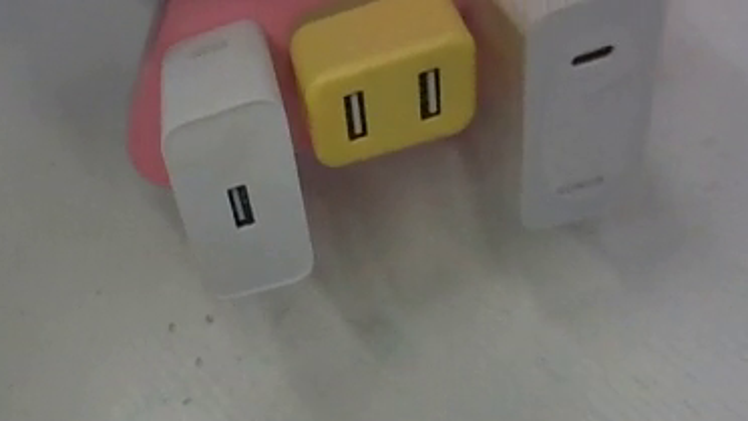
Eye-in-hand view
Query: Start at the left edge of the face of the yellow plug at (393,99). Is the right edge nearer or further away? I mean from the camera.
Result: Further away.
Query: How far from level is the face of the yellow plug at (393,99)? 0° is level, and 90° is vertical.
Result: 54°.
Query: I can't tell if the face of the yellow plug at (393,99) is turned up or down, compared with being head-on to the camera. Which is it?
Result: Down.
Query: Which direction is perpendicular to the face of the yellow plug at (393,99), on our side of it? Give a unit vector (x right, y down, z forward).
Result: (0.18, 0.49, -0.85)
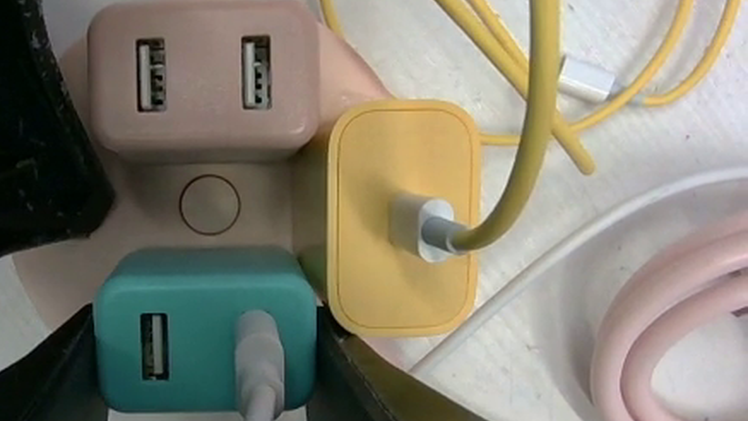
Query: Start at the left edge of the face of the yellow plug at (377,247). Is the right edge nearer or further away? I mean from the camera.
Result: Further away.
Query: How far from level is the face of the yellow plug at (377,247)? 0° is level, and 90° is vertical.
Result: 2°.
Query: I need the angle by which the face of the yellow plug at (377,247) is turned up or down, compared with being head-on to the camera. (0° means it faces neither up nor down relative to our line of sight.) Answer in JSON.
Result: {"direction": "down", "degrees": 6}
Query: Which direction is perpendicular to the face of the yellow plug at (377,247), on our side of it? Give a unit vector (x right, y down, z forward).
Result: (0.24, 0.05, -0.97)
